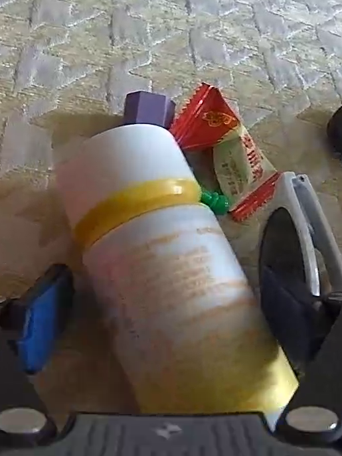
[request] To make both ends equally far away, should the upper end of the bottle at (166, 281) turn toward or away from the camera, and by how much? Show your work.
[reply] Ends: upper (100, 126); lower (236, 432)
Axis, lower to upper (right, down, forward): x=-0.39, y=-0.83, z=0.40
Result: turn it 20° toward the camera
